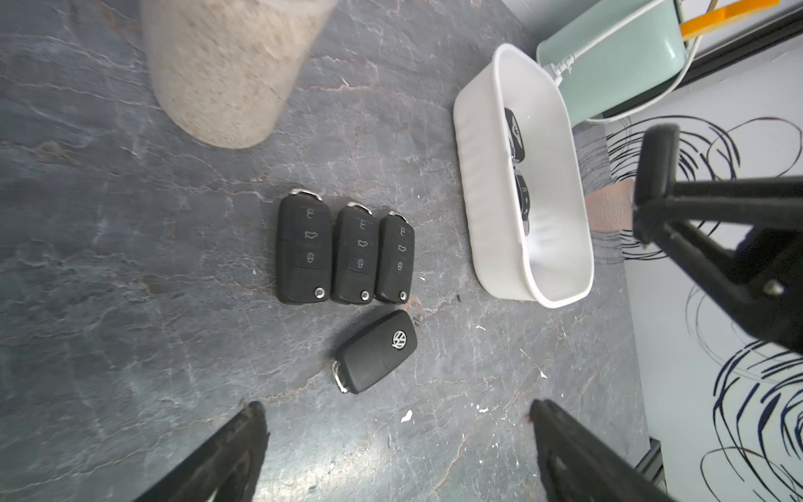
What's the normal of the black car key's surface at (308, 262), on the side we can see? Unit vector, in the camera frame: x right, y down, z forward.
[0.62, -0.14, -0.77]

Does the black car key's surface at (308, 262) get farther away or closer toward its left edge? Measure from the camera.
Closer

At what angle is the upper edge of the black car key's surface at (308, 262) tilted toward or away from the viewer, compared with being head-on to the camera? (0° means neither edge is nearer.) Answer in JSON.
{"direction": "away", "degrees": 7}

